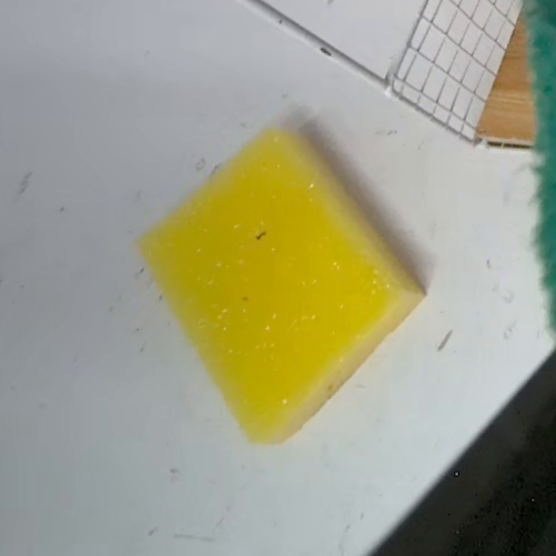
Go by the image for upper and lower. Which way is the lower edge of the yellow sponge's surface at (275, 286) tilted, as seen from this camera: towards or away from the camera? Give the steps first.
Normal (right, down, forward): (-0.59, -0.21, -0.78)
Result: Towards.
